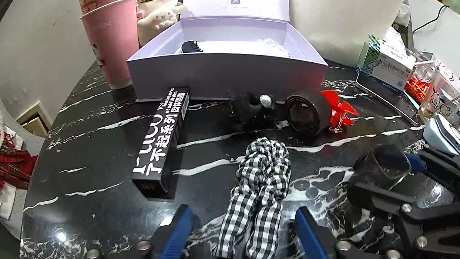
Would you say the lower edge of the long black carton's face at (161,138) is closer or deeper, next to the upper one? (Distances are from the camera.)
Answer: Closer.
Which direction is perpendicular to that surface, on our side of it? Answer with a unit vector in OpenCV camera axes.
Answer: x=0.00, y=-0.71, z=-0.70
